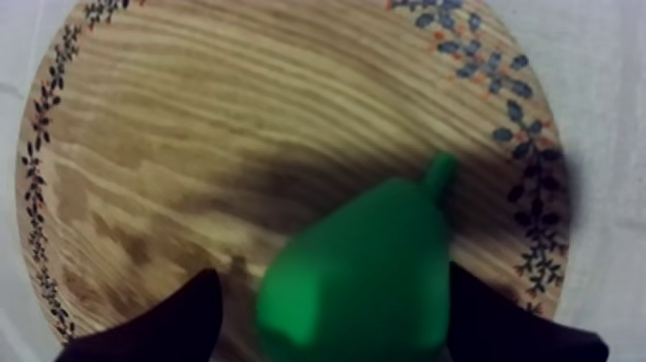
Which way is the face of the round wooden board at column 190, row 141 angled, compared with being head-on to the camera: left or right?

left

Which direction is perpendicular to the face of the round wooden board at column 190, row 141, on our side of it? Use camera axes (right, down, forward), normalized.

[-0.20, 0.14, -0.97]

